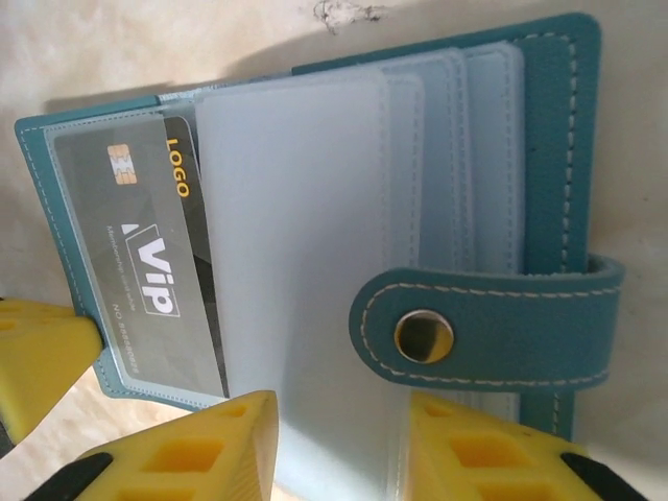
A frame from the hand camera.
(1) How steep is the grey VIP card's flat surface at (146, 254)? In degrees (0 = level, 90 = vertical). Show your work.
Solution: Normal (right, down, forward): (-0.43, 0.29, -0.86)
Up: (-0.43, 0.27, -0.86)
Result: 1 degree
